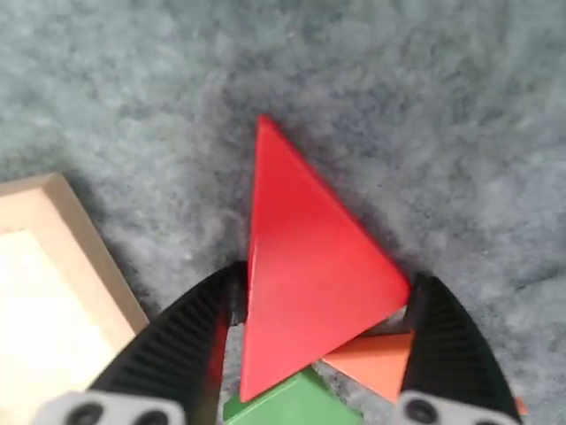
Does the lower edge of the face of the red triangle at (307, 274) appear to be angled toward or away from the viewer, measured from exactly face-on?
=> away
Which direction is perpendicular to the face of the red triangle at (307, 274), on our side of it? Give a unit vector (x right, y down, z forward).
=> x=0.06, y=0.45, z=-0.89
